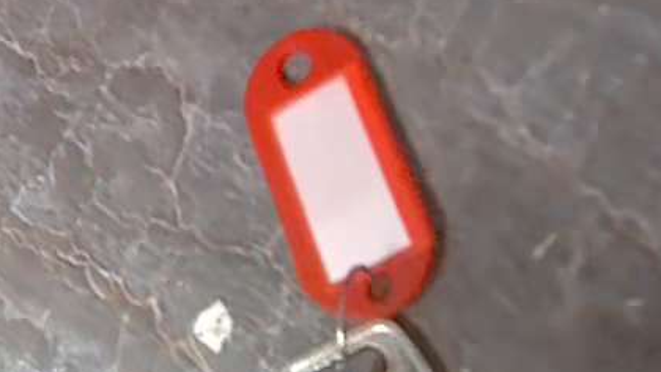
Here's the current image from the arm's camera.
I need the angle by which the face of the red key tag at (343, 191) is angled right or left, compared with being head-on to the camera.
Left by 21 deg
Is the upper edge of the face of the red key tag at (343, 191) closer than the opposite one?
No
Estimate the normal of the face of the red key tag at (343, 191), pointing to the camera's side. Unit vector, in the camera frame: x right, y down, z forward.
x=-0.36, y=-0.27, z=-0.90
